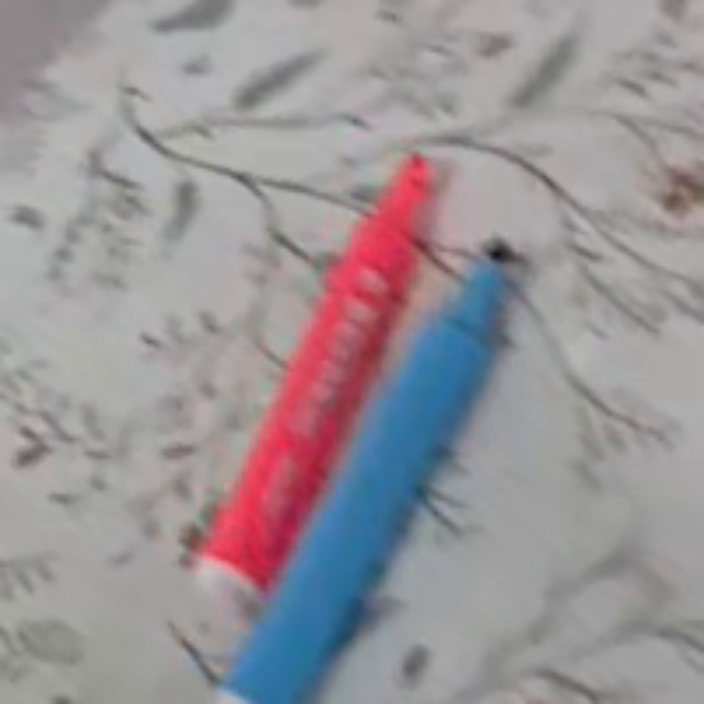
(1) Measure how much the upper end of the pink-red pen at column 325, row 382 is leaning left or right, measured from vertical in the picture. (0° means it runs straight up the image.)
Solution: Right by 25°
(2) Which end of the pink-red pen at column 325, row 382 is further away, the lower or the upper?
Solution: Upper
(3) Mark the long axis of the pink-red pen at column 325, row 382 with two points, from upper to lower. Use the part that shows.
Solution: column 428, row 160 and column 222, row 604
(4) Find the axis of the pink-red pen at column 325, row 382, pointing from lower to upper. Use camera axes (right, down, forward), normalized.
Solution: x=0.37, y=-0.76, z=0.54
